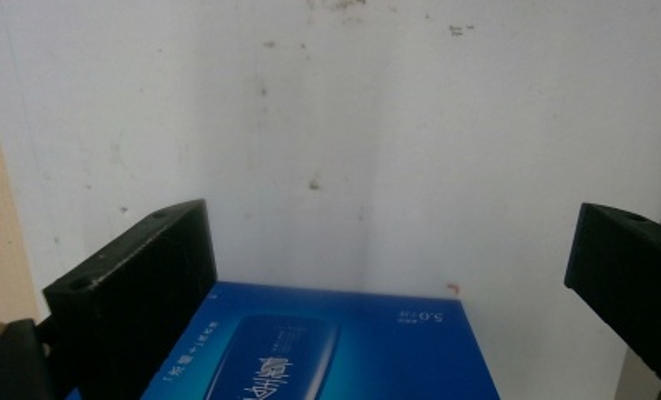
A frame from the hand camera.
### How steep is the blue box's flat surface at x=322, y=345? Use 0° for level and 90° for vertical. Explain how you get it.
Normal (right, down, forward): x=0.04, y=-0.96, z=-0.26
Up: x=-0.12, y=0.25, z=-0.96
Result: 90 deg

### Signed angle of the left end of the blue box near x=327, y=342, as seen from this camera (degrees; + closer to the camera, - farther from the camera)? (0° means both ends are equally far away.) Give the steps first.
Ends: left x=154, y=339; right x=492, y=343
Axis, right to left (right, down, forward): x=-1.00, y=-0.04, z=-0.01
Result: 2

